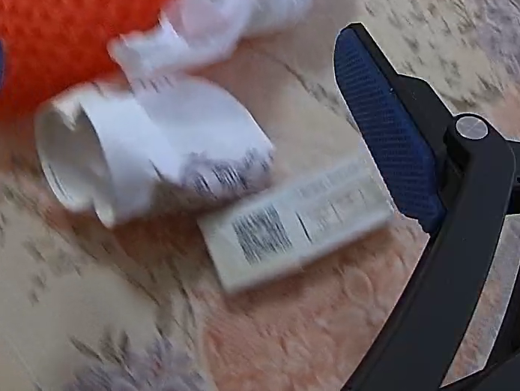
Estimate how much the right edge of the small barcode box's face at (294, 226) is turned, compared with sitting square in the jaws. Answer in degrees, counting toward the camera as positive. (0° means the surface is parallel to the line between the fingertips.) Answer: 7
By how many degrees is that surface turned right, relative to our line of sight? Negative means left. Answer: 6
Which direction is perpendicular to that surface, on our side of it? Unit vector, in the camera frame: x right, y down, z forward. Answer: (0.04, -0.18, -0.98)
